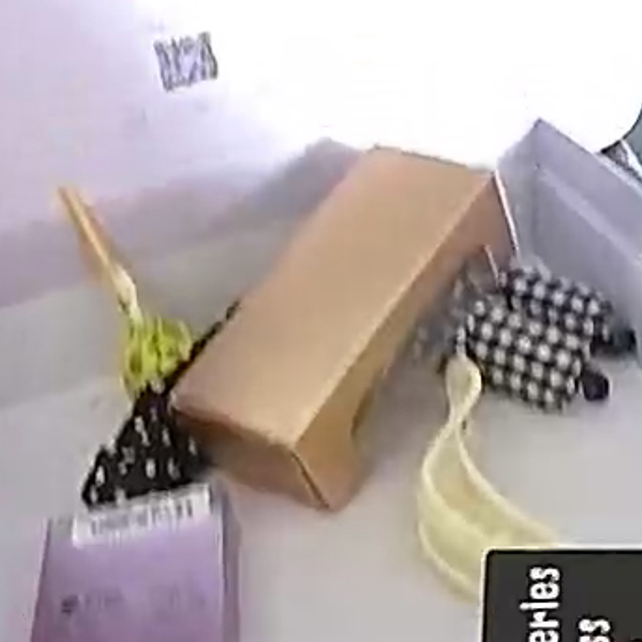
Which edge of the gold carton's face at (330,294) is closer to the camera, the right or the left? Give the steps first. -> Normal (right, down, forward): [-0.31, -0.61, -0.73]
Result: the right edge
